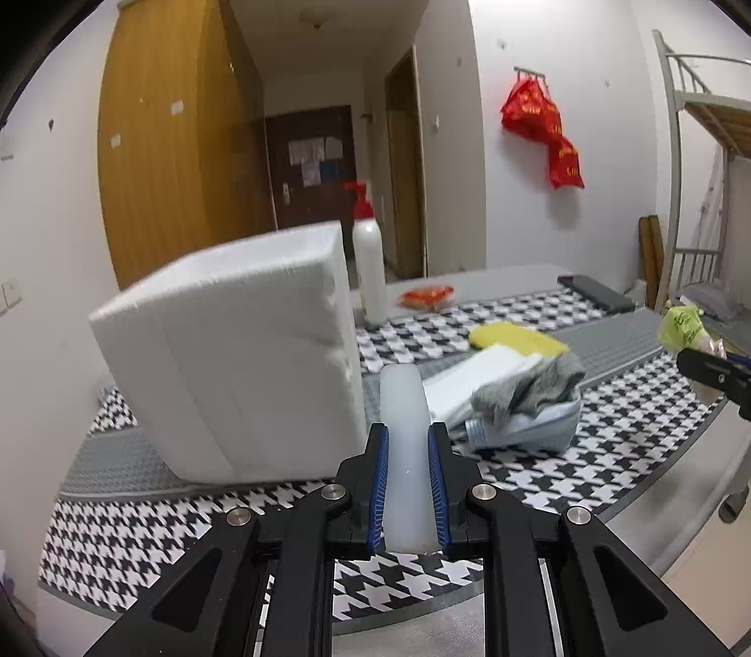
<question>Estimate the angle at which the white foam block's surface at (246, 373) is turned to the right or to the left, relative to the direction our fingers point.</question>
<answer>Right by 11 degrees</answer>
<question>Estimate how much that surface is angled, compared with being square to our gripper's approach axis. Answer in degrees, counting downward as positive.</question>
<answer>15</answer>
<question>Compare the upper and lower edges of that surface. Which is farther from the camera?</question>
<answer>Lower</answer>
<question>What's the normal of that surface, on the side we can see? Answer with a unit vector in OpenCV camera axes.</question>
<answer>[0.10, 0.43, -0.90]</answer>
